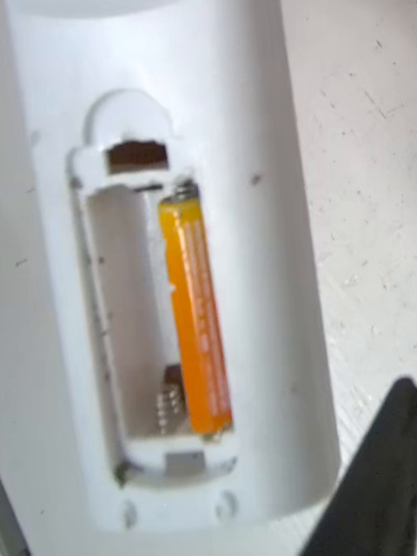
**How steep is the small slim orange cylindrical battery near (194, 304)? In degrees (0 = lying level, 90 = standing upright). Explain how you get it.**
Ends: lower (212, 433); upper (177, 184)
Axis, upper to lower (right, down, forward): x=0.19, y=0.94, z=0.28
Up: x=-0.53, y=-0.04, z=-0.85
Result: 22 deg

